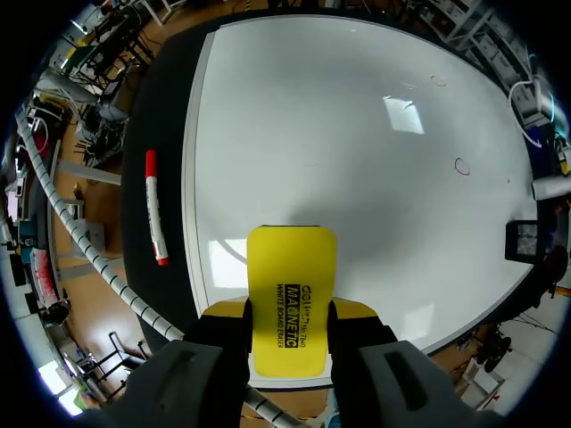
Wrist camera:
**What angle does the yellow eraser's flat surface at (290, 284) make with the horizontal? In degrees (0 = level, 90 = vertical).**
3 deg

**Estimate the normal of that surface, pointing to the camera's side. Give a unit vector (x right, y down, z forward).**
(-0.02, -0.09, -1.00)

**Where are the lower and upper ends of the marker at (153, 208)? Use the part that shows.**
(163, 265) and (151, 150)

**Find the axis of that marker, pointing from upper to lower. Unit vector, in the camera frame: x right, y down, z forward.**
(0.22, 0.97, -0.05)

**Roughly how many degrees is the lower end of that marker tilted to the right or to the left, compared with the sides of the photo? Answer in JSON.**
{"direction": "right", "degrees": 6}

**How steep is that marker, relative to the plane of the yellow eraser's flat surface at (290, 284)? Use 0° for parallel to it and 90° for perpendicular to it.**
2 deg

